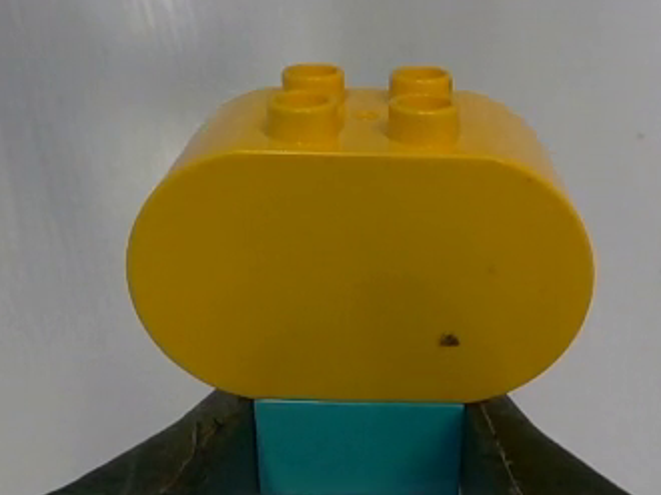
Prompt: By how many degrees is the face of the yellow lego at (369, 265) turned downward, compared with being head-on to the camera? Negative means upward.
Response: 32

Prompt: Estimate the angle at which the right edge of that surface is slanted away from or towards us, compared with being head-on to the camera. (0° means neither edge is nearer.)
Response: towards us by 1 deg

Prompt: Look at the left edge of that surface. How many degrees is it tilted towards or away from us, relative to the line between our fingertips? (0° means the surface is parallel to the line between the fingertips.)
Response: towards us by 1 deg

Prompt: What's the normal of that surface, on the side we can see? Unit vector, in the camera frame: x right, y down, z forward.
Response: x=-0.06, y=0.50, z=-0.86

